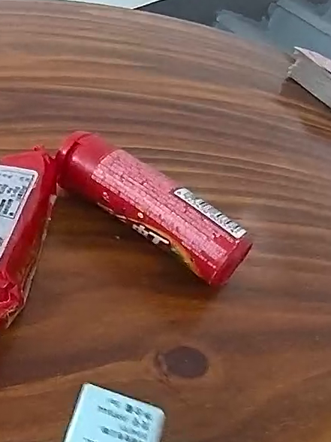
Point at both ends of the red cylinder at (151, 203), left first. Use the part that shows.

(60, 146) and (238, 267)

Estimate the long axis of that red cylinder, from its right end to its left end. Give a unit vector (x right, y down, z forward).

x=-0.79, y=-0.57, z=0.24

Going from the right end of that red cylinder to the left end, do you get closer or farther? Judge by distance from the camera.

farther

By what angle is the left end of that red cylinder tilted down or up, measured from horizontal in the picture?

up by 34°

